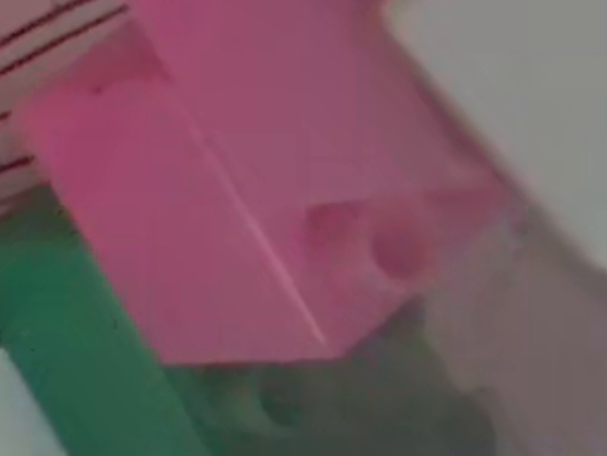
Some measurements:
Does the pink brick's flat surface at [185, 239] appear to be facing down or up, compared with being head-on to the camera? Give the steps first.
Normal (right, down, forward): x=-0.56, y=0.47, z=-0.68
Result: down

